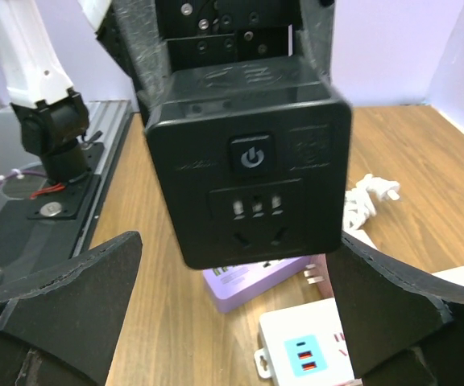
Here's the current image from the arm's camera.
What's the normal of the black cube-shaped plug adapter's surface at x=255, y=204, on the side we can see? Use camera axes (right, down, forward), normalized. x=0.03, y=0.57, z=-0.82
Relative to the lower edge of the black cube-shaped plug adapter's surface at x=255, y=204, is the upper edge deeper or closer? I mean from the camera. closer
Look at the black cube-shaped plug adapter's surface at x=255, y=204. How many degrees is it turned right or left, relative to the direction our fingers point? right by 3°
